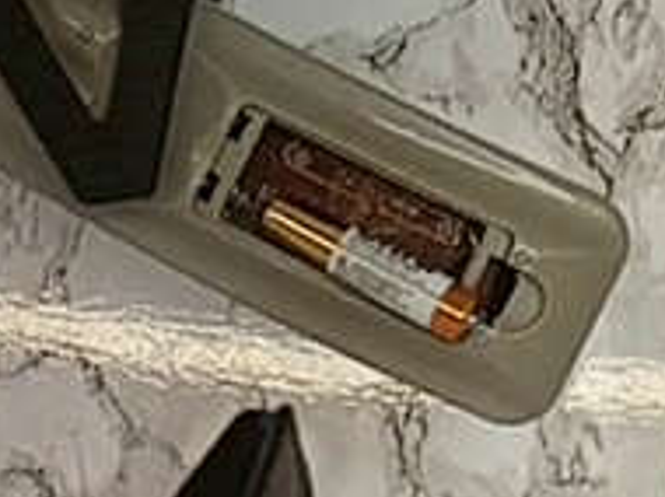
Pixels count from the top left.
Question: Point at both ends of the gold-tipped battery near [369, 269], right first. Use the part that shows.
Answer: [477, 324] and [262, 211]

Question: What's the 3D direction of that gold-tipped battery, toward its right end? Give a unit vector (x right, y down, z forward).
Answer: x=0.88, y=0.47, z=-0.10

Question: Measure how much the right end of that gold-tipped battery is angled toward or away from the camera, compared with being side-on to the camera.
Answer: toward by 4 degrees

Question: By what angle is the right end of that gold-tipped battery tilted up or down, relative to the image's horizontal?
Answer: down by 28 degrees

